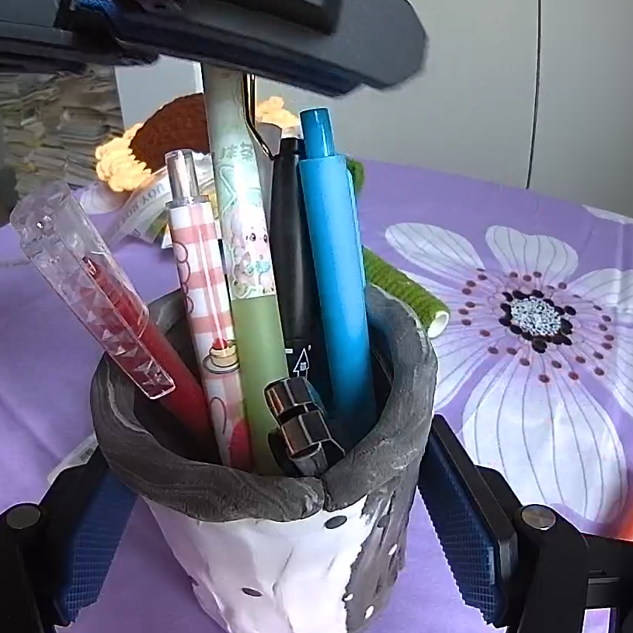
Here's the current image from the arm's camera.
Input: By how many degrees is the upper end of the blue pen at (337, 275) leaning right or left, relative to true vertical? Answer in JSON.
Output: {"direction": "left", "degrees": 8}
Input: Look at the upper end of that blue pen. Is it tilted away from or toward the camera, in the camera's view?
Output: toward
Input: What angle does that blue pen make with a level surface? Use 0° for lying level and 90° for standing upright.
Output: 67 deg
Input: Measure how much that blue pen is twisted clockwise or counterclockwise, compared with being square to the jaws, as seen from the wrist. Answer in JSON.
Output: {"direction": "counterclockwise", "degrees": 9}
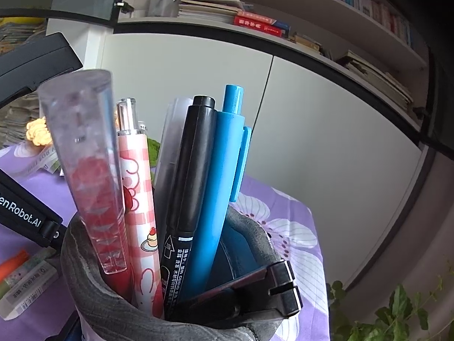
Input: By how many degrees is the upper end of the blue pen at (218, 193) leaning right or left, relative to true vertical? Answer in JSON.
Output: {"direction": "left", "degrees": 6}
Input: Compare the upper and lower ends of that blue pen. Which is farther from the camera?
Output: lower
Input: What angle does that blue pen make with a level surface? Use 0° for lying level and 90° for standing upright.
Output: 77 deg
